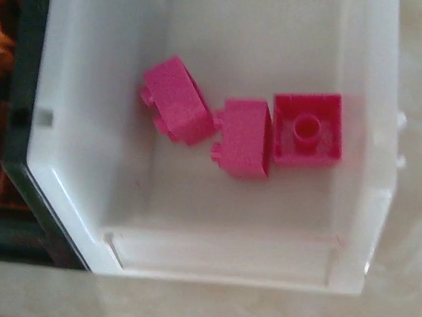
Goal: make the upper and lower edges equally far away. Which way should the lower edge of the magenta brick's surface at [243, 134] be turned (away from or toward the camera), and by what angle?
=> turn it 16 deg away from the camera
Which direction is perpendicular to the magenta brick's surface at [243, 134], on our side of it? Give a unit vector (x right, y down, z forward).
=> (-0.20, -0.22, -0.96)
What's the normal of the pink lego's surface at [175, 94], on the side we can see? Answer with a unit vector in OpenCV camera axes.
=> (-0.22, -0.23, -0.95)
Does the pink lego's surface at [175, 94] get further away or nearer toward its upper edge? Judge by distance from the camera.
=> further away
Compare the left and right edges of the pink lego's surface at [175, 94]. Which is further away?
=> the left edge
